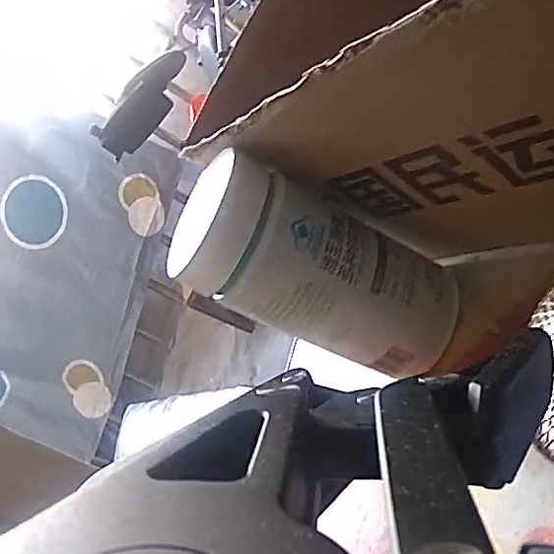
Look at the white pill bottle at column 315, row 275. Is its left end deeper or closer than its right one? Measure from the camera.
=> closer
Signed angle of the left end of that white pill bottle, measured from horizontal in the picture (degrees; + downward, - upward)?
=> -27
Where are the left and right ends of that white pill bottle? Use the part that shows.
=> column 184, row 204 and column 449, row 339
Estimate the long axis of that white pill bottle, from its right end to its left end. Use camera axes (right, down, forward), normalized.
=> x=-0.86, y=-0.40, z=-0.32
